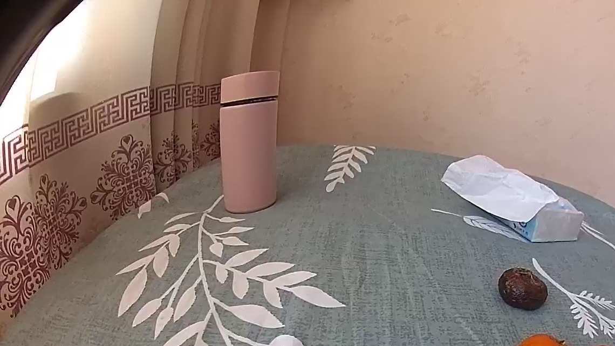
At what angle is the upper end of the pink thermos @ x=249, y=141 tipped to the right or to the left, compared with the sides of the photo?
To the right by 2 degrees
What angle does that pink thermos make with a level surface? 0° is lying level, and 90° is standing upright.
88 degrees
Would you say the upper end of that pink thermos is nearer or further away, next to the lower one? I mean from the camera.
Nearer
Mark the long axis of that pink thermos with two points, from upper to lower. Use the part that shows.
x=255, y=71 and x=249, y=213
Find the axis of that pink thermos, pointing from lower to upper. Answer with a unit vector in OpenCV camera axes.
[0.03, -0.96, -0.27]
